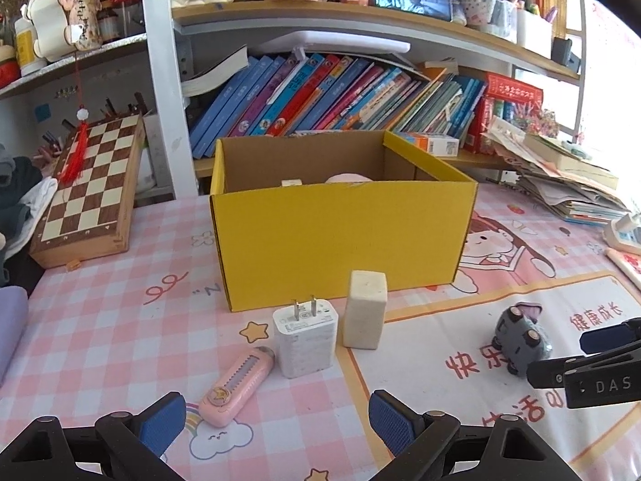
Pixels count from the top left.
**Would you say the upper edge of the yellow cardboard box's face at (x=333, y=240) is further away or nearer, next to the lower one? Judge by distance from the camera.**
Nearer.

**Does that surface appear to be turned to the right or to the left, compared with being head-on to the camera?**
To the right.

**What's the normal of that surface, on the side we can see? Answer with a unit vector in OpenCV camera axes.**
(0.24, 0.51, -0.83)

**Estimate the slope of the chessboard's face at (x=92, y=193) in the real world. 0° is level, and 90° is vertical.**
25 degrees.

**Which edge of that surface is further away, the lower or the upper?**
The upper edge.

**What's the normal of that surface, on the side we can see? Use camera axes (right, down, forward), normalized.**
(0.12, -0.57, -0.81)

